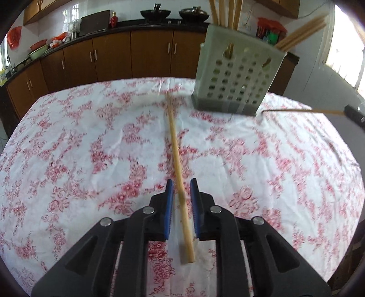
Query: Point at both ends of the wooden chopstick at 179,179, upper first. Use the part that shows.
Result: 168,93 and 192,262
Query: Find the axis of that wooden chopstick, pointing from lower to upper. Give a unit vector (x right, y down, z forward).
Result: [-0.14, -0.77, 0.62]
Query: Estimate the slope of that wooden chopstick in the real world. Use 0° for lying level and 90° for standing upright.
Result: 0 degrees.
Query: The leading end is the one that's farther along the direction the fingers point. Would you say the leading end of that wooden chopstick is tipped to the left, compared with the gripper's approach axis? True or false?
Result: True.
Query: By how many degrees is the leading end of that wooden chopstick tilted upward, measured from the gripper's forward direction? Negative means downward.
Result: 36
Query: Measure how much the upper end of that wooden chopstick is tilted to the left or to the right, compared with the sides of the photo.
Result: 8 degrees left.
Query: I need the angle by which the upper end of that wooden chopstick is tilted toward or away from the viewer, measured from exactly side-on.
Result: 40 degrees away.
